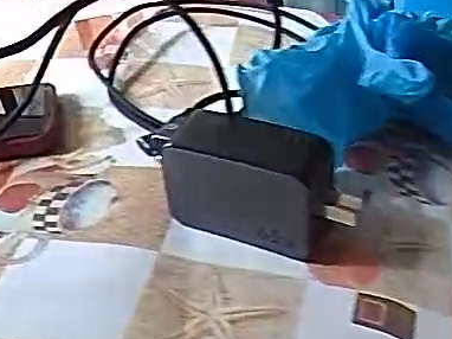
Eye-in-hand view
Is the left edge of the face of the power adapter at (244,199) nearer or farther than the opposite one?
Farther
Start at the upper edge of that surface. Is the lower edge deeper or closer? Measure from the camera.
Deeper
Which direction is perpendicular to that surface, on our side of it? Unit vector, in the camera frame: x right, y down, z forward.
x=-0.38, y=0.45, z=-0.81
